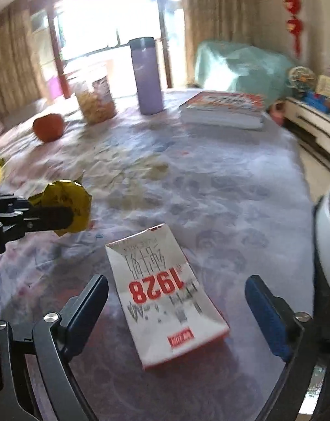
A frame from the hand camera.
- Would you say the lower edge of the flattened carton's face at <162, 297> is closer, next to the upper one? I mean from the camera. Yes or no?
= Yes.
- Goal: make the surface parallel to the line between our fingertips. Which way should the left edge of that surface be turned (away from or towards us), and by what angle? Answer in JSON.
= {"turn": "towards", "degrees": 6}
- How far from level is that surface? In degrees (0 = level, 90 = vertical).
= 1 degree.
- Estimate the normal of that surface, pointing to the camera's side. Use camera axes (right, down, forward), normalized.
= x=-0.13, y=-0.69, z=-0.71
